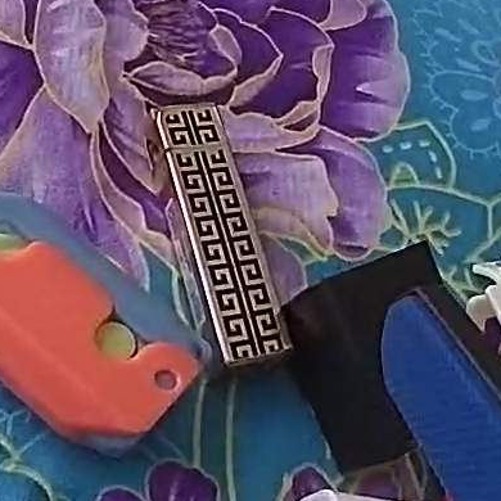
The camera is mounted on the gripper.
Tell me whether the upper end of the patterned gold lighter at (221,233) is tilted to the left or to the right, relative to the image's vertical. to the left
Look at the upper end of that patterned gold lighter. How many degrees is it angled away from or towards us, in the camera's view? 23° away from us
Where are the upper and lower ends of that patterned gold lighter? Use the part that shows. (184,97) and (256,368)
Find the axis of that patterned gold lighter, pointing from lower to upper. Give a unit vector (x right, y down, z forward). x=-0.26, y=-0.90, z=0.35
